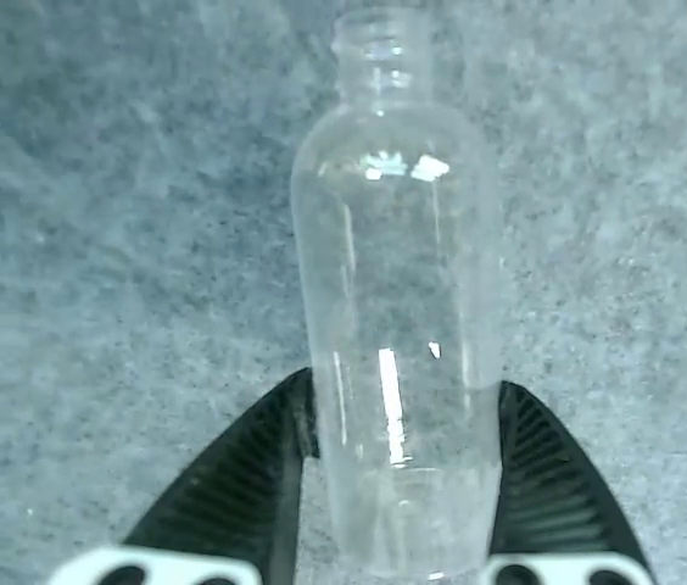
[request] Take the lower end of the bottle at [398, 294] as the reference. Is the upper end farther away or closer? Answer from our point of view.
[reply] closer
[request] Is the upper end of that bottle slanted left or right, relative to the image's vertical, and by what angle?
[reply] 0°
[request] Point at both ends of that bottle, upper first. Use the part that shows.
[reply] [396, 8] and [400, 582]
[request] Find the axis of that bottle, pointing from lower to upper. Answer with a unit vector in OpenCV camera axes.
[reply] x=-0.03, y=-0.97, z=-0.22
